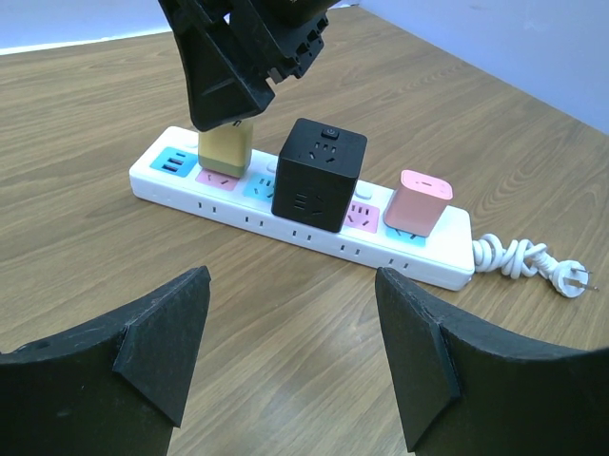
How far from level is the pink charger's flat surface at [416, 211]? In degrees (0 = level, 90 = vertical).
87°
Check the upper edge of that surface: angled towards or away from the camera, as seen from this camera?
towards
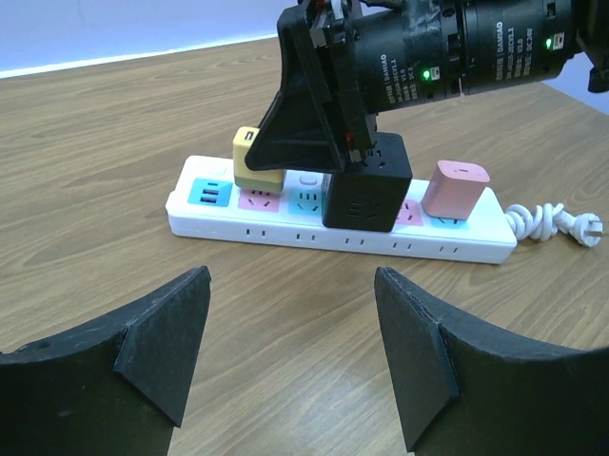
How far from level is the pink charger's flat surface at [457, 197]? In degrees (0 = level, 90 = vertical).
86°
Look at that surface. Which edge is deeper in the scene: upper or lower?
lower
